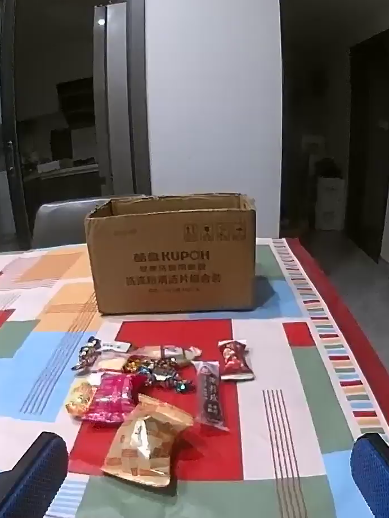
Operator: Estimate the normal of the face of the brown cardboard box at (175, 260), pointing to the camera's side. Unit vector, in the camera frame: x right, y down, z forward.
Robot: x=-0.03, y=0.34, z=-0.94
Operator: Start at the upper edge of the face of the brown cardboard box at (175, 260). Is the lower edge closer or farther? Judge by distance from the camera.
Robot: farther
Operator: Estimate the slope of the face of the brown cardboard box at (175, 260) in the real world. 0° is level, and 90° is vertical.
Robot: 90°
